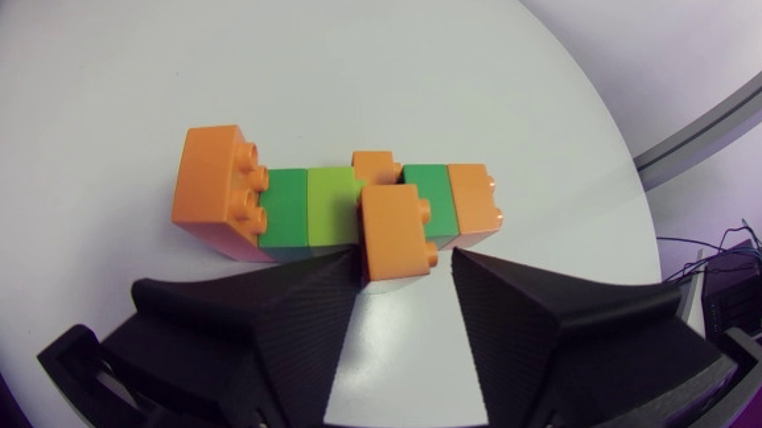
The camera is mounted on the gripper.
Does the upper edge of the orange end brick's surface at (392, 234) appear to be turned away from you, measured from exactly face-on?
Yes
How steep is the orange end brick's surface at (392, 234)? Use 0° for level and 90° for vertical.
13 degrees
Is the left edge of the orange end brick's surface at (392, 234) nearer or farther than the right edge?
Nearer
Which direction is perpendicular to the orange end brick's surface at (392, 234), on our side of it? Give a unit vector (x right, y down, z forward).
[0.16, -0.31, -0.94]
